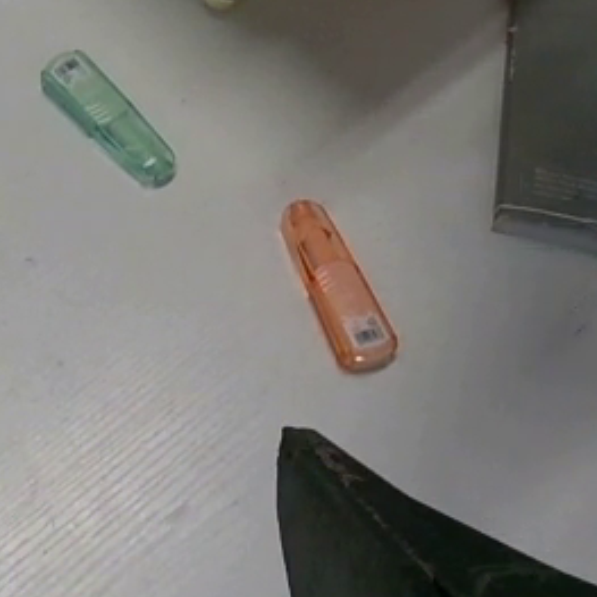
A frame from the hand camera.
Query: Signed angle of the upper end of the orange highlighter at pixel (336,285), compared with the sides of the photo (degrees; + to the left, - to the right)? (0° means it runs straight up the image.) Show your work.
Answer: Ends: upper (295,202); lower (377,368)
Result: 26
